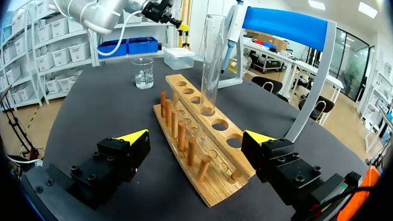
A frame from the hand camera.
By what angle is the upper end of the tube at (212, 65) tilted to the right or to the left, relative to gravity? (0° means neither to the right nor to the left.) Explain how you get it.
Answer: Ends: upper (216, 15); lower (205, 115)
Axis, lower to upper (right, down, forward): x=0.06, y=-0.78, z=-0.62
Up: x=0.08, y=-0.78, z=-0.62
Result: to the left by 1 deg
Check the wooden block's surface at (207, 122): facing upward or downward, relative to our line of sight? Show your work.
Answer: Normal (right, down, forward): x=0.06, y=-0.78, z=-0.62
Result: upward
